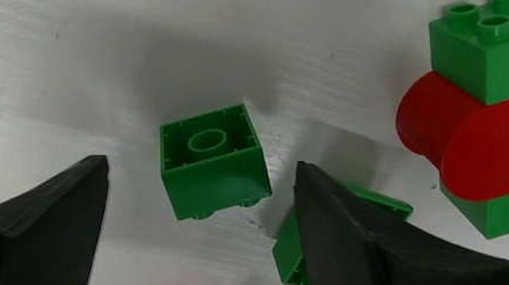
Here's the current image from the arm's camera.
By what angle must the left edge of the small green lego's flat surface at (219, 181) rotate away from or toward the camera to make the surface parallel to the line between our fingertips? Turn it 6° away from the camera.
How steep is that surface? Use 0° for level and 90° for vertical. 1°.
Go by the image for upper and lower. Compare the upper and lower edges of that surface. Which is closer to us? The upper edge.
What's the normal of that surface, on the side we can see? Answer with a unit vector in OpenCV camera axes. x=0.18, y=0.49, z=-0.86
